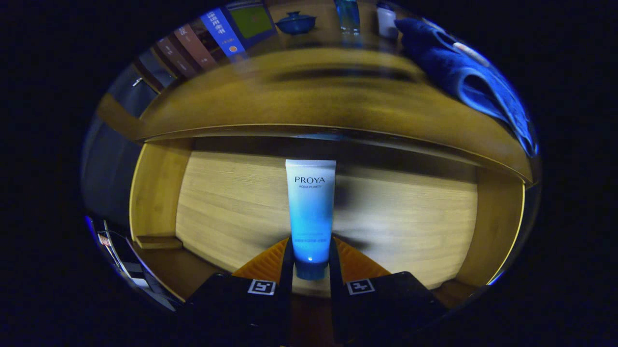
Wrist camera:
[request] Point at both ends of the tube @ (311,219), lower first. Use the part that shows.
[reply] (312,279) and (310,159)
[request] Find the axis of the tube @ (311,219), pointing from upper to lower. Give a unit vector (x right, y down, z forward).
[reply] (0.01, 0.99, 0.10)
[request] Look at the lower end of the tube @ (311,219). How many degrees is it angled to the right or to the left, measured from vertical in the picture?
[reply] 1 deg to the right.
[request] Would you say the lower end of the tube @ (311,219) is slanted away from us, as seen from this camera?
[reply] Yep.
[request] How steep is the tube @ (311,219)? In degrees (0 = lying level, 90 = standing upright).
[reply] 19 deg.
